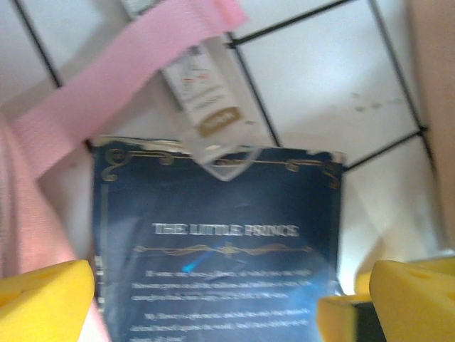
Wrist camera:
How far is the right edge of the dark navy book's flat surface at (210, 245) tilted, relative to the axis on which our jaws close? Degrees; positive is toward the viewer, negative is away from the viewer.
-11
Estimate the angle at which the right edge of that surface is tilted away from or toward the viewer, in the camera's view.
8° away from the viewer
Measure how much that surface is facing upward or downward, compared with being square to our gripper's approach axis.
26° upward
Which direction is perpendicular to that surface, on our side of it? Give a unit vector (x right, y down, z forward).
[0.19, 0.01, -0.98]
